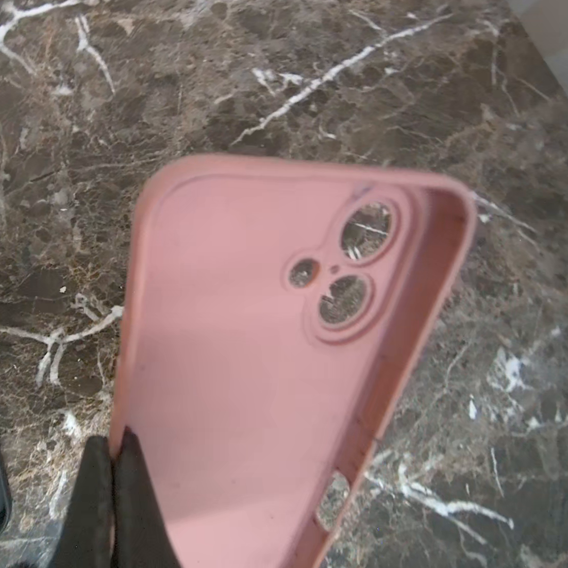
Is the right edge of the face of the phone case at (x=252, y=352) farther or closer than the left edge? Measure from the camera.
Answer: farther
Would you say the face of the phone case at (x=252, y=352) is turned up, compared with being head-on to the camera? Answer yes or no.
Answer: no
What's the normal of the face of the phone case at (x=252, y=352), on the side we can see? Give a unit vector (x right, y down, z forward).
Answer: [0.54, 0.40, -0.74]
